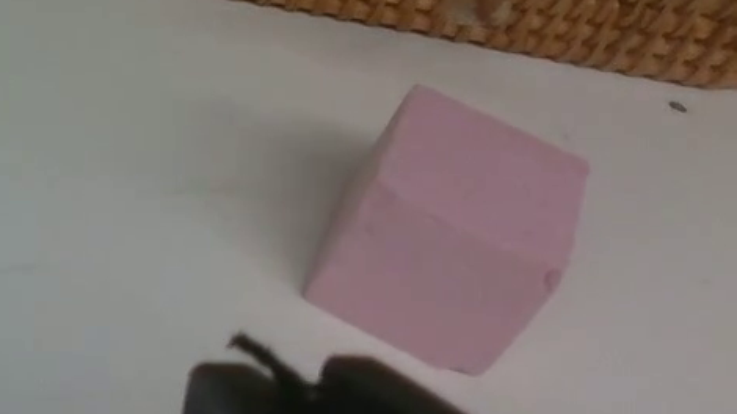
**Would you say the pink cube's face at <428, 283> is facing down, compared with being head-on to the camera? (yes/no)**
yes

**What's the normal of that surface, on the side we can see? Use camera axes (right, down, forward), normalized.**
(-0.17, 0.59, -0.79)

